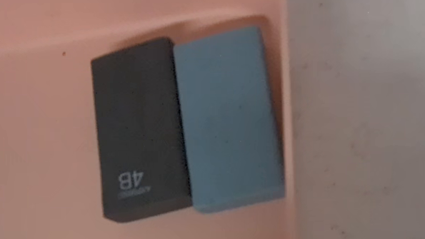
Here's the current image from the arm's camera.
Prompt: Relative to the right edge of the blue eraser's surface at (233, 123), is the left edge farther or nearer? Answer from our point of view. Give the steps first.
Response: Normal (right, down, forward): (-0.26, -0.35, -0.90)
Result: Farther.

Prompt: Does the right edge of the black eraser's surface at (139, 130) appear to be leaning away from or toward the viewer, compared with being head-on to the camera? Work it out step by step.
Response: Normal (right, down, forward): (-0.33, -0.37, -0.87)
Result: Toward.

